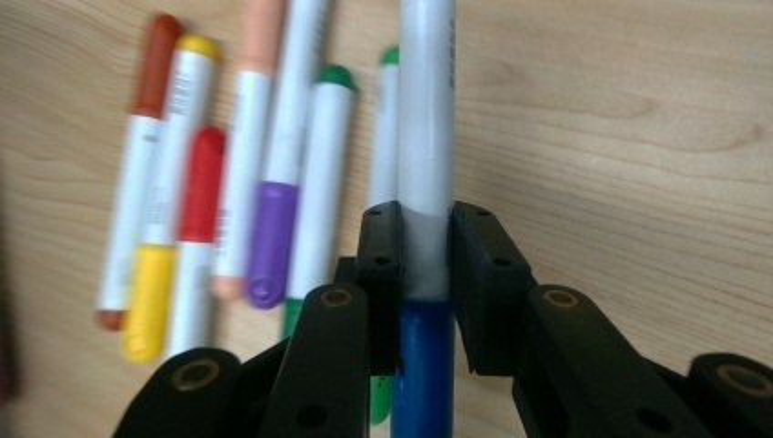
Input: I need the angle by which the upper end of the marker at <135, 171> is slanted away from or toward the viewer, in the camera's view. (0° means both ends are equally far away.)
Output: 5° away
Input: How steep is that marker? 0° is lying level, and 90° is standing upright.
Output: 0°
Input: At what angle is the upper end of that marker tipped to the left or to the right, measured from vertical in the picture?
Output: 11° right
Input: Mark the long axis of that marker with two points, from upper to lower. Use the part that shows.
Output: <165, 13> and <105, 329>
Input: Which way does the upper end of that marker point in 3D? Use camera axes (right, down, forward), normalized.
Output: x=0.14, y=-0.99, z=0.07
